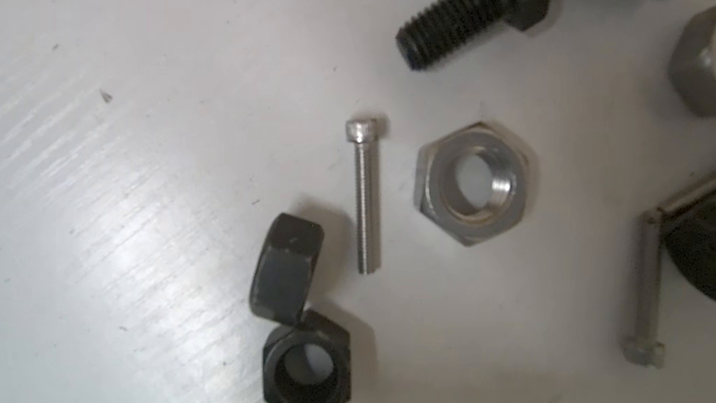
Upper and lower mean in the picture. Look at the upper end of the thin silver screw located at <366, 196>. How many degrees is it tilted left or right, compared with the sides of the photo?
left by 2 degrees
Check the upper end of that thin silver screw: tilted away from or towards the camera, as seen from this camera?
towards
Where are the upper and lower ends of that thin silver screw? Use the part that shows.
<363, 118> and <368, 274>
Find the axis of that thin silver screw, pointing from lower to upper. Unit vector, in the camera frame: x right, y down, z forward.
x=-0.04, y=-0.99, z=-0.15
